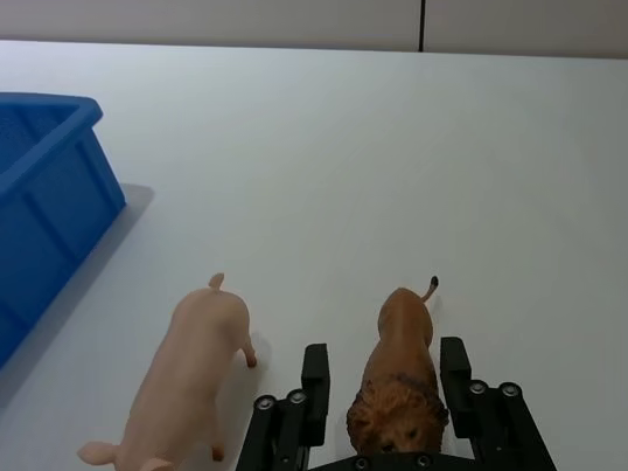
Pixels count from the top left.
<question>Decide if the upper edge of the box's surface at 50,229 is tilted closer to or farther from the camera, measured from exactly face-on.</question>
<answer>Closer.</answer>
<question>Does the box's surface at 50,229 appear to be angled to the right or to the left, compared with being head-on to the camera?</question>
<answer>Right.</answer>
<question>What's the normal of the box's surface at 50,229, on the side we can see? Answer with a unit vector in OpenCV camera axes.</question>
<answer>[0.98, 0.12, -0.15]</answer>
